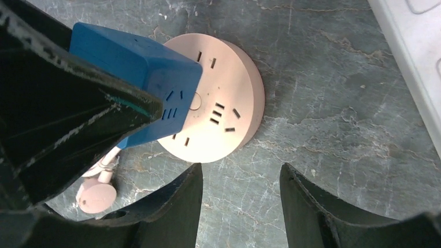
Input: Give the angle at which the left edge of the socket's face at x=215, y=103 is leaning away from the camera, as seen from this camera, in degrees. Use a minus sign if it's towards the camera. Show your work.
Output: Normal (right, down, forward): x=-0.41, y=0.14, z=-0.90
Result: 25
